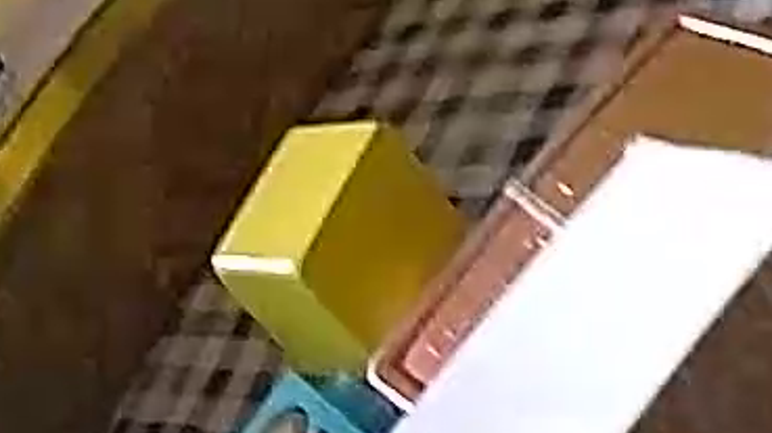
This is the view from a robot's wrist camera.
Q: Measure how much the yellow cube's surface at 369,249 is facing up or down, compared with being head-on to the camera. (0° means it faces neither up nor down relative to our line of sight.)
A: Down by 1 degree.
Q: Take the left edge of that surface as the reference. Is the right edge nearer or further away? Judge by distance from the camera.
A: Further away.
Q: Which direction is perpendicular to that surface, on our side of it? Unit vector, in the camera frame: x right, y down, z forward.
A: x=0.62, y=0.00, z=-0.78
